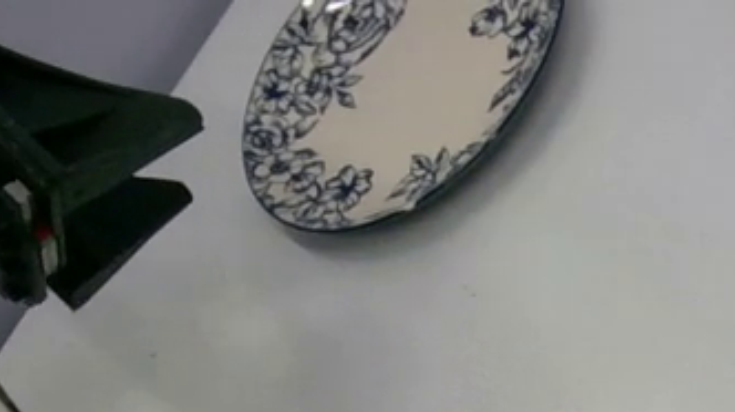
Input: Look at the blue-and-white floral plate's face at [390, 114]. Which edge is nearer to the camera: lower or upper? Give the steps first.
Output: Normal (right, down, forward): [-0.56, -0.53, -0.64]
Result: the lower edge
